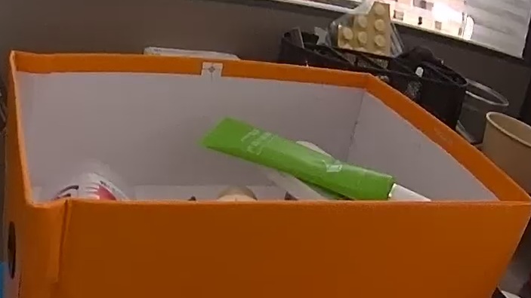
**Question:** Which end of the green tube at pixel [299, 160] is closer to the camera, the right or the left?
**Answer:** right

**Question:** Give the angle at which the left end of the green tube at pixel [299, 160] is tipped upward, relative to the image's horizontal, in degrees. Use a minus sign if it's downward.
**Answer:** 21

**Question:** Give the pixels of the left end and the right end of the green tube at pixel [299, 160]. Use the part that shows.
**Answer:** [206, 126] and [389, 198]

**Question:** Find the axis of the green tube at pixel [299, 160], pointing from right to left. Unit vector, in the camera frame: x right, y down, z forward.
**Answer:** x=-0.85, y=-0.30, z=0.43

